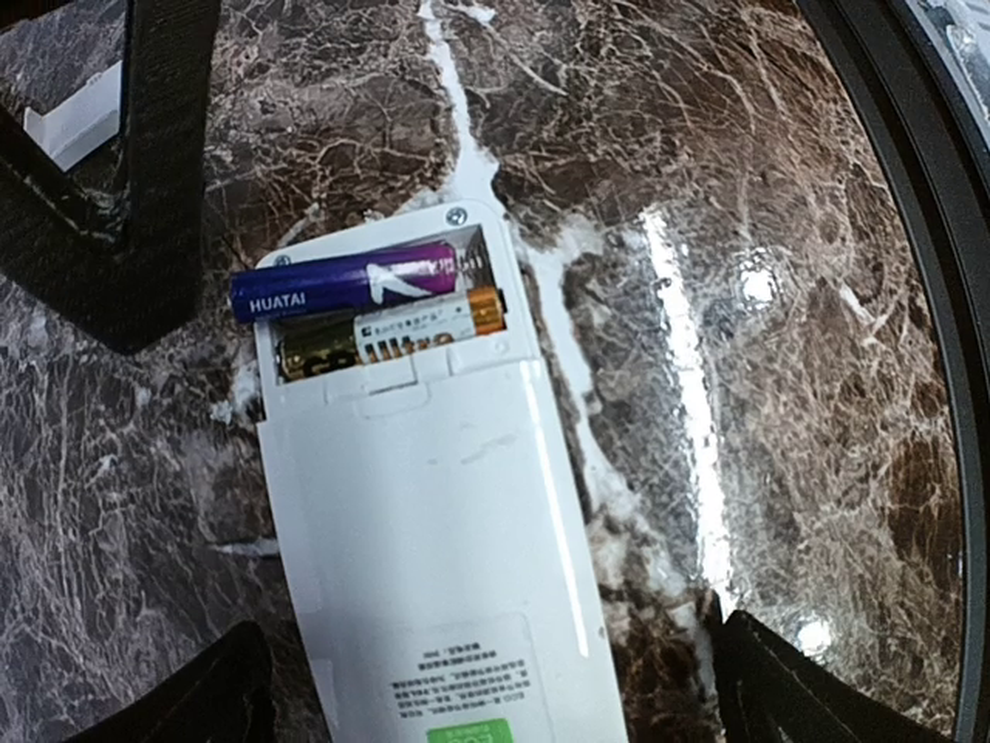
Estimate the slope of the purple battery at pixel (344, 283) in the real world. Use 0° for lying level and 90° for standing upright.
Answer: 10 deg
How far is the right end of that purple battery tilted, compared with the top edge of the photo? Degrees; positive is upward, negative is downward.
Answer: 8
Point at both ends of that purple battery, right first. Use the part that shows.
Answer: (457, 269) and (231, 301)
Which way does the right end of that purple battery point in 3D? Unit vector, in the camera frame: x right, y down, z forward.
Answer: x=0.98, y=-0.14, z=0.15
